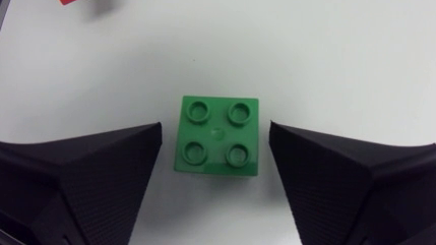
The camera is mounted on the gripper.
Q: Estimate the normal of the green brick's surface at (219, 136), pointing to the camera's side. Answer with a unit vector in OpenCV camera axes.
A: (-0.02, -0.22, -0.98)
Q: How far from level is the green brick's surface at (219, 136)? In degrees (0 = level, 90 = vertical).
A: 3°
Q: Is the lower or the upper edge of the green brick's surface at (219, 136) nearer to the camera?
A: lower
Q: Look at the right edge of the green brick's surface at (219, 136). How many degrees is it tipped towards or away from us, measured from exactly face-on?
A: towards by 1°
